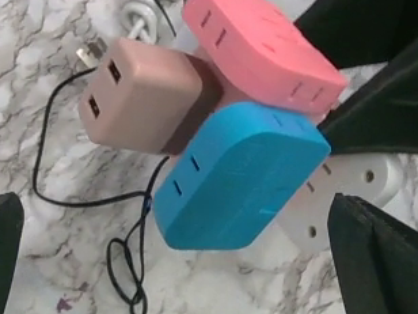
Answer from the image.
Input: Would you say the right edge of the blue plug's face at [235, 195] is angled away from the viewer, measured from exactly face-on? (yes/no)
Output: Yes
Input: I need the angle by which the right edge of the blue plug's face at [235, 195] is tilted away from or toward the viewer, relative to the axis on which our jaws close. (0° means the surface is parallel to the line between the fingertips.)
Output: Away from the viewer by 23 degrees
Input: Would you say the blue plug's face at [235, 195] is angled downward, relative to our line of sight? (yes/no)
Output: Yes
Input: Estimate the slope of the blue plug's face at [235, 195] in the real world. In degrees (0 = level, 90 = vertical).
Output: 63 degrees
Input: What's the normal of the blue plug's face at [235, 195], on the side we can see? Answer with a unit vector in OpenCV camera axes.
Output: (0.41, 0.67, -0.62)
